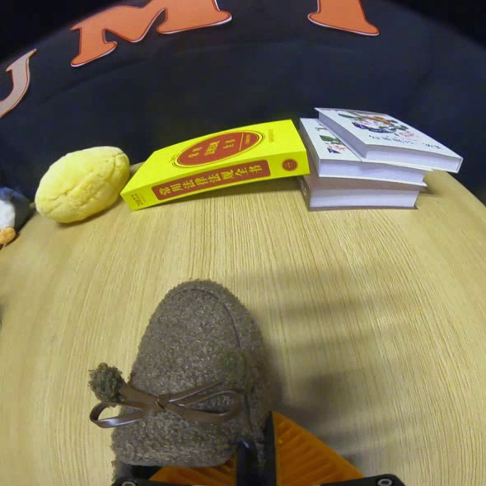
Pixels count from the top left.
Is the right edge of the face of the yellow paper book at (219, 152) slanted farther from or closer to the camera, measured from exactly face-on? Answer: closer
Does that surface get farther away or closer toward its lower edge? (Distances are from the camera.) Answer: closer
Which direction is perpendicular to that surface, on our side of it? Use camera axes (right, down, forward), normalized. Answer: [-0.28, -0.68, -0.68]
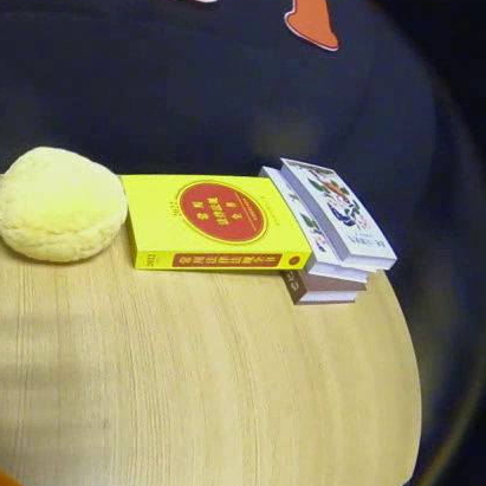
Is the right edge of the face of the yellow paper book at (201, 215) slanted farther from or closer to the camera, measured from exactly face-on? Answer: farther
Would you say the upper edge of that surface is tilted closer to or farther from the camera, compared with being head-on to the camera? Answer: farther
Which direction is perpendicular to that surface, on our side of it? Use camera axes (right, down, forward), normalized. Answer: [0.29, -0.68, -0.67]
